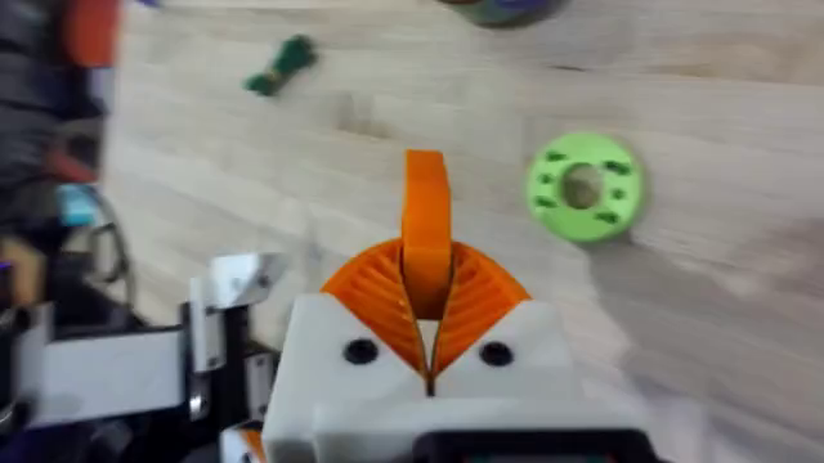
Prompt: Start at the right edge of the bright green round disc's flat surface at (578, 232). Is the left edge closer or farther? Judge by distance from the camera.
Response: Farther.

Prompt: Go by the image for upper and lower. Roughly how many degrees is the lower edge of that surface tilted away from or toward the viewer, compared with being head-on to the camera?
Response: 2° toward.

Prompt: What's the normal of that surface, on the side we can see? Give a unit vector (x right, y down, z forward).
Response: x=-0.54, y=-0.04, z=-0.84

